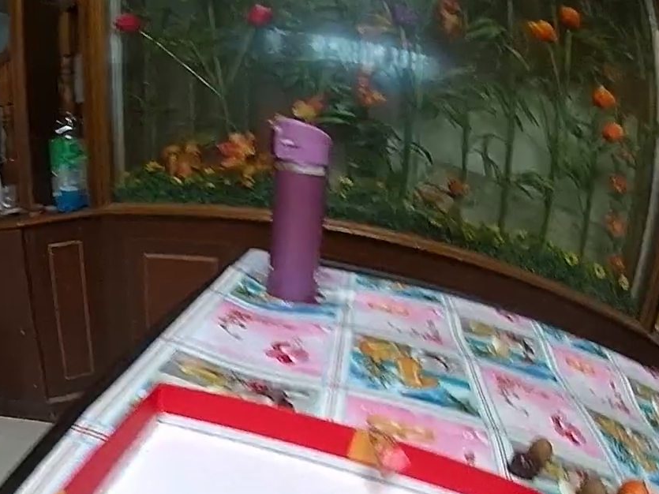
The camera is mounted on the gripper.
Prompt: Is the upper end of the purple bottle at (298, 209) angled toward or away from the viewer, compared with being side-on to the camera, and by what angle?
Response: 8° toward

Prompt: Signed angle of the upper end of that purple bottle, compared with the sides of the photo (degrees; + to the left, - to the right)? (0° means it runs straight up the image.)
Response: -5

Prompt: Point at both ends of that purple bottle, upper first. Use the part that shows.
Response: (305, 119) and (289, 301)

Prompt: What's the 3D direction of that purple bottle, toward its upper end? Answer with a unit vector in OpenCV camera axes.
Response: (0.16, -0.97, -0.19)

